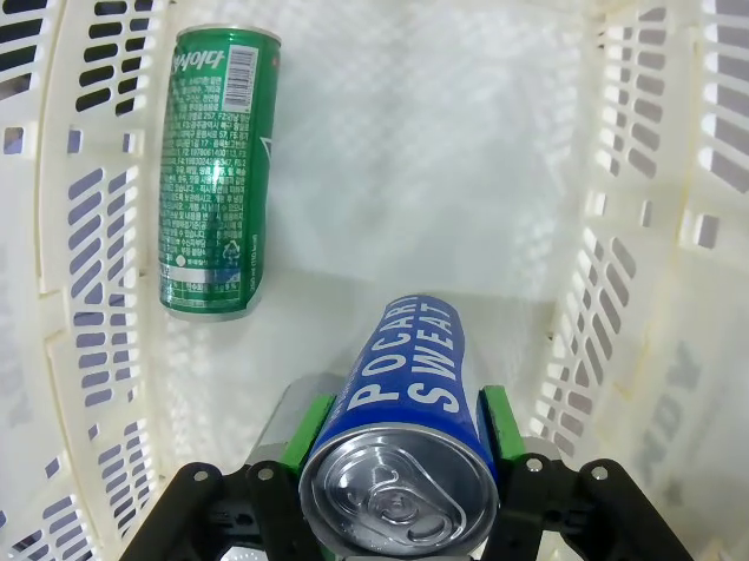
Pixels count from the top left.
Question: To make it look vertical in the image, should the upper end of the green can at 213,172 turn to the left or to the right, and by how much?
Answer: turn it left by 5°

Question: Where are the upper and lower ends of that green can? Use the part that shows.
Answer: 232,26 and 208,320

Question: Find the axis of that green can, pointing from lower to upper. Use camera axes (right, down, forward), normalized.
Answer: (0.12, -0.96, -0.24)

